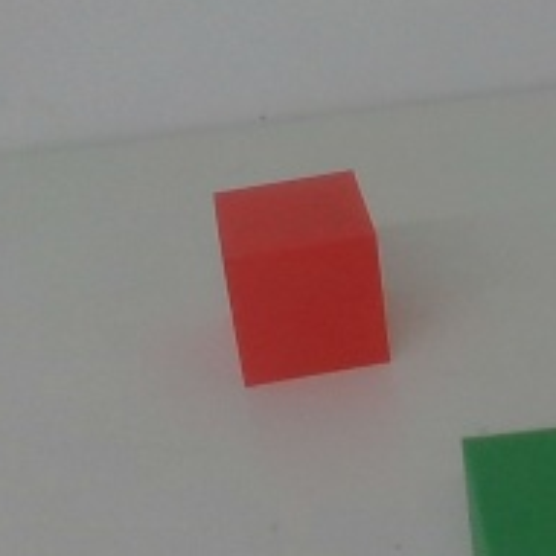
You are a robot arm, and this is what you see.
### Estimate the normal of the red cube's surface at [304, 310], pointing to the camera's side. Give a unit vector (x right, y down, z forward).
x=0.09, y=0.50, z=-0.86

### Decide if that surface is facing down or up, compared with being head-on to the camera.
down

